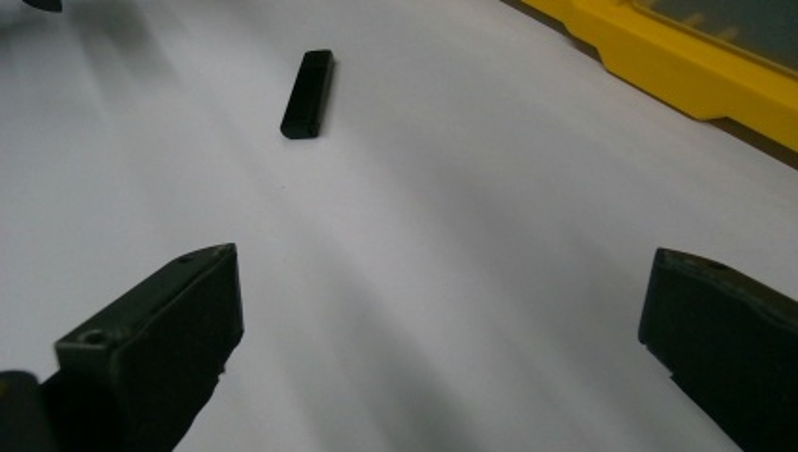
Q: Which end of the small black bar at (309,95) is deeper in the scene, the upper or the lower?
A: upper
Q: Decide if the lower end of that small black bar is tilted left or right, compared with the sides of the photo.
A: left
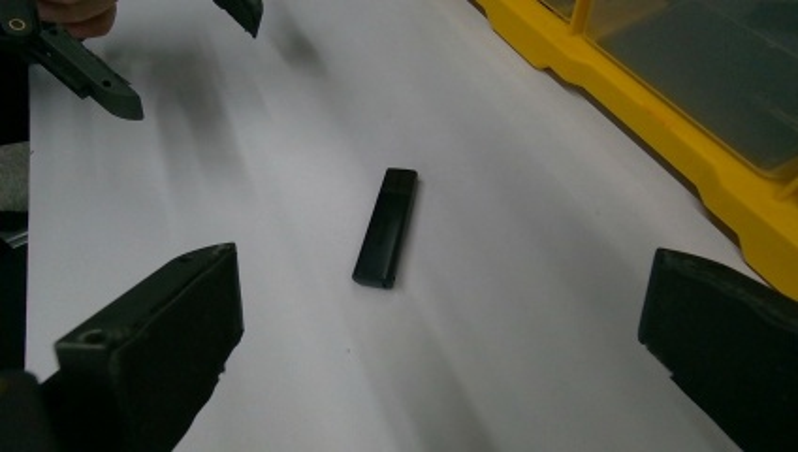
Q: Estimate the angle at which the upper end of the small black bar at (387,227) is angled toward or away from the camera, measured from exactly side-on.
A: away by 30 degrees
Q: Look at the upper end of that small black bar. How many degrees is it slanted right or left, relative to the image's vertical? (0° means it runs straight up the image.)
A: right by 16 degrees
